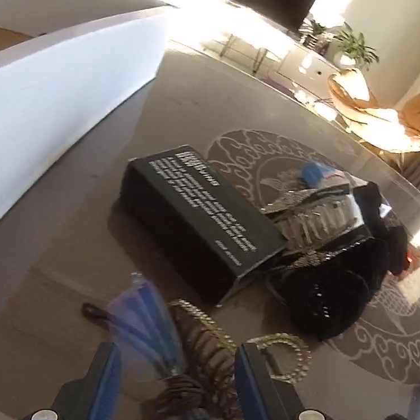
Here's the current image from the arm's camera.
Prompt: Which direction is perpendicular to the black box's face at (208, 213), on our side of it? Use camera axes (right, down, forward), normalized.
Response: x=0.41, y=-0.67, z=-0.62

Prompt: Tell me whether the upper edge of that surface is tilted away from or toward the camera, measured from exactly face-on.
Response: Away from the camera

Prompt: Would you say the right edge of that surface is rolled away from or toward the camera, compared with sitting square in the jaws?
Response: Away from the camera

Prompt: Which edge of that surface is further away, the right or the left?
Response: The right edge

